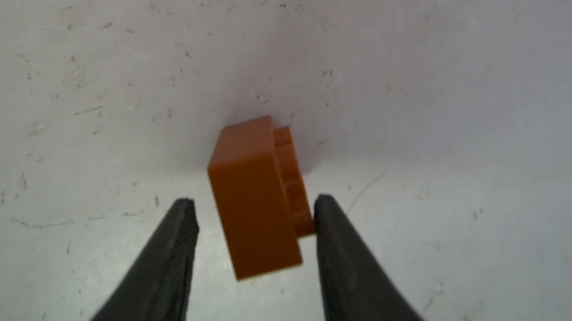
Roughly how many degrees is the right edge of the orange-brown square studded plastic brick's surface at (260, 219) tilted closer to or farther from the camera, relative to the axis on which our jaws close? closer to the camera by 1 degree
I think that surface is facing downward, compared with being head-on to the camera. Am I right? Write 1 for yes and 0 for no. 1
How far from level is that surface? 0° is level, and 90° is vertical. 1 degree
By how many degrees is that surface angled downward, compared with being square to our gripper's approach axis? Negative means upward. -24
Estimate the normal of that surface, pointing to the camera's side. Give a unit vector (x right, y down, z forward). [0.07, 0.38, -0.92]
